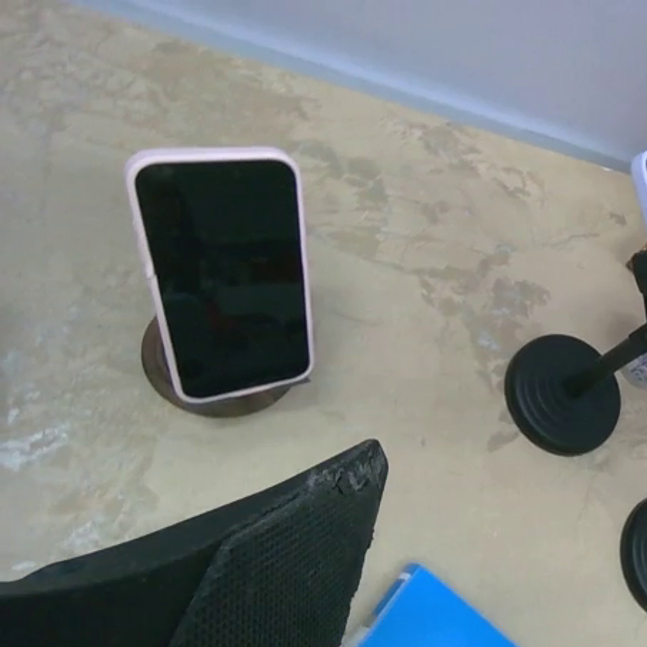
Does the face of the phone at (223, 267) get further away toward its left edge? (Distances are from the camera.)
No
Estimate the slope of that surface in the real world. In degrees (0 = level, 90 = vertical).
58 degrees
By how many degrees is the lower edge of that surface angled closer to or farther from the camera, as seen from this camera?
Farther from the camera by 30 degrees
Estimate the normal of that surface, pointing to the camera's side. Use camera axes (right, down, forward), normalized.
[0.31, 0.54, -0.78]
